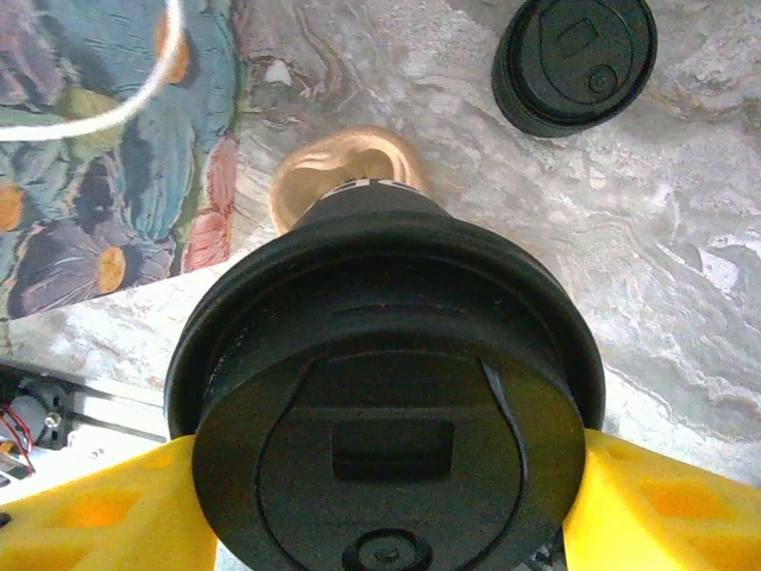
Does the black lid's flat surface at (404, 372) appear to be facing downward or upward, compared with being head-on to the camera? downward
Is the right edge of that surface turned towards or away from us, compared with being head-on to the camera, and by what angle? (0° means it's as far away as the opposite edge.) 5 deg away from us
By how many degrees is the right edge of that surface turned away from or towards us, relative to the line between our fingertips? 2 deg away from us
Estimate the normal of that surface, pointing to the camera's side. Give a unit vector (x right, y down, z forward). (0.03, 0.40, -0.91)
